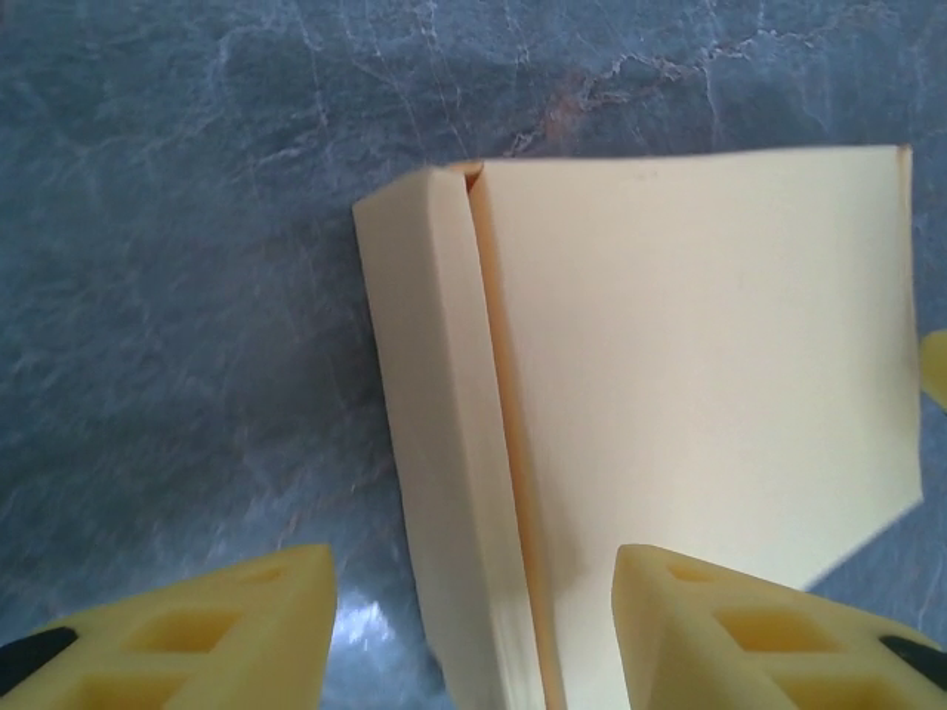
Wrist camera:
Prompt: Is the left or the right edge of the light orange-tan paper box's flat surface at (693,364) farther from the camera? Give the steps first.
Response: Normal (right, down, forward): (0.53, 0.03, -0.85)
Result: The right edge.

